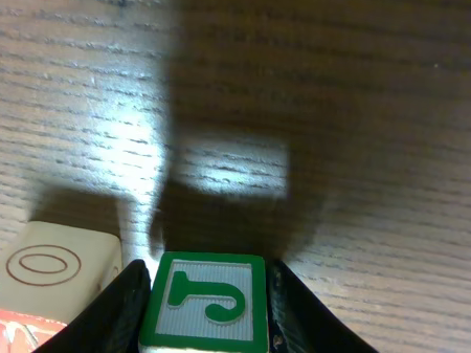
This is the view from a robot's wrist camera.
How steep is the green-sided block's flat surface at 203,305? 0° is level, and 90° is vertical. 86 deg
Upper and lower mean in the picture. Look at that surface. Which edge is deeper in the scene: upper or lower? upper
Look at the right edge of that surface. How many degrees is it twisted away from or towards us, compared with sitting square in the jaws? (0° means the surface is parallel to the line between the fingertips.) towards by 2 deg
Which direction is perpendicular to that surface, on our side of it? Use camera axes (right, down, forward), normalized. [0.02, -0.82, -0.57]
